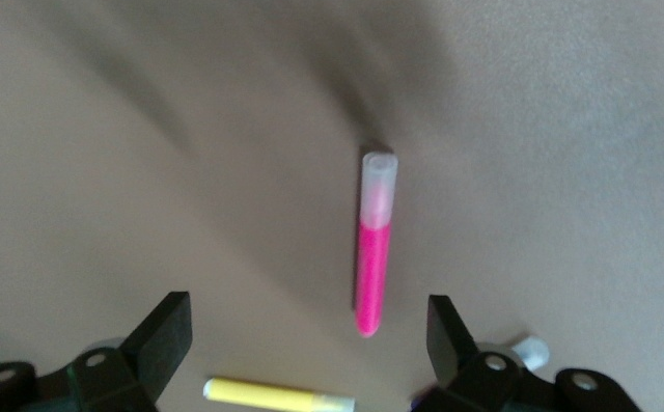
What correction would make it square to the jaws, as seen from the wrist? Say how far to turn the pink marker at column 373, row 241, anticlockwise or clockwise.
turn it anticlockwise by 1 degree

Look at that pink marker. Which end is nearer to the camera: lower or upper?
upper

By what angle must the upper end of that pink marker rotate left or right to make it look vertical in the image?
turn it left by 4 degrees

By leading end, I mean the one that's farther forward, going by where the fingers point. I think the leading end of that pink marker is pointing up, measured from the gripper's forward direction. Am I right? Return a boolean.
false

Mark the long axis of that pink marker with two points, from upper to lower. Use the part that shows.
column 380, row 152 and column 366, row 336

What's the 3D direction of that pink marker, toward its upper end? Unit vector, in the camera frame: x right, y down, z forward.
x=-0.01, y=-0.73, z=-0.68

